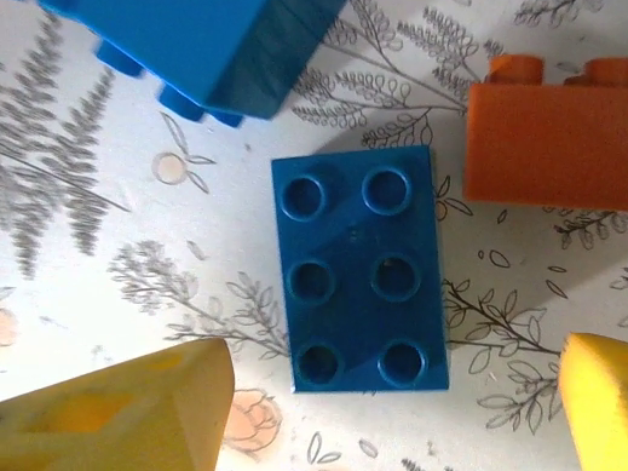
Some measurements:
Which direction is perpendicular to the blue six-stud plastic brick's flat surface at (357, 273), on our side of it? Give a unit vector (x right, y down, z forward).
[-0.27, 0.13, -0.96]

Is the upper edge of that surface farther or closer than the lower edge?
Closer

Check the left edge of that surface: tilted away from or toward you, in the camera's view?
Away

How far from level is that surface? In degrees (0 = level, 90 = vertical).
2°

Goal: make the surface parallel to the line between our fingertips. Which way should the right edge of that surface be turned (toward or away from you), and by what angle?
Turn it 6° away from me

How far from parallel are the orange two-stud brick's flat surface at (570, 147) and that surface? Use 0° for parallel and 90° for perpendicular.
2°

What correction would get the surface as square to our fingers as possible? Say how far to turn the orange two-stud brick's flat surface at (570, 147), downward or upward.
Turn it 25° down

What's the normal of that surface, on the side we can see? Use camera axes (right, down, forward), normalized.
[-0.31, 0.12, -0.94]

